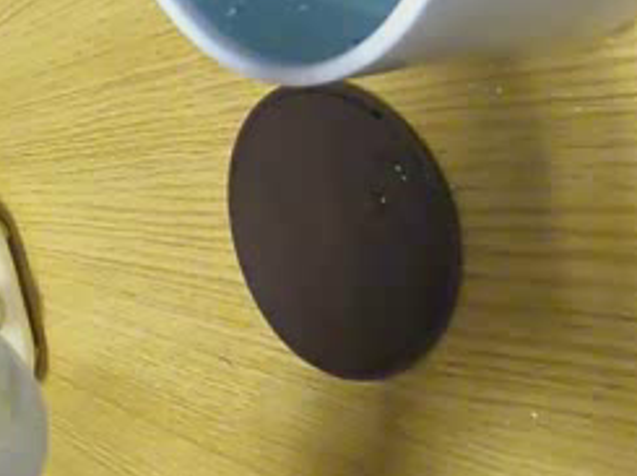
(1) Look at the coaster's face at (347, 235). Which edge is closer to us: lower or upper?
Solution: The upper edge
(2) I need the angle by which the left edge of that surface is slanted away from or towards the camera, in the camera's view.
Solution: Away from the camera by 41°
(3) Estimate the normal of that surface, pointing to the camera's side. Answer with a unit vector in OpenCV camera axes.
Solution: x=-0.66, y=0.25, z=-0.71
